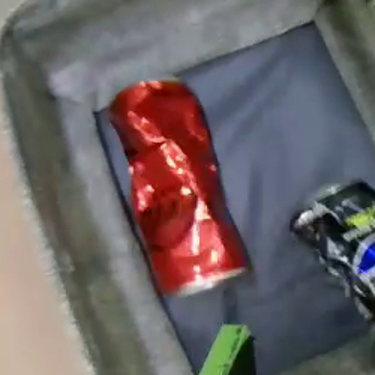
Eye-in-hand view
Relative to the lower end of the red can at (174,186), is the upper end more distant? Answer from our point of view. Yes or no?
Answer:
yes
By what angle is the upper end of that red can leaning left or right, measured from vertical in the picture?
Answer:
15 degrees left
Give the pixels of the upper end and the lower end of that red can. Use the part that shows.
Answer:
(147,80) and (205,290)
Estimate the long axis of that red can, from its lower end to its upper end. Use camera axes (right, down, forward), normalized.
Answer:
[-0.27, -0.91, 0.31]
